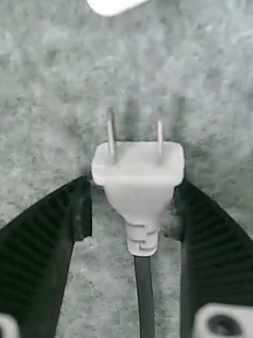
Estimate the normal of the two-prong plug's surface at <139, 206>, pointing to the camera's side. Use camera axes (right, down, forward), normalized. x=-0.01, y=0.65, z=-0.76
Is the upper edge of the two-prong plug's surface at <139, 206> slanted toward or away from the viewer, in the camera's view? Toward the viewer.
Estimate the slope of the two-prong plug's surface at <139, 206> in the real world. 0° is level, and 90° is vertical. 6°.
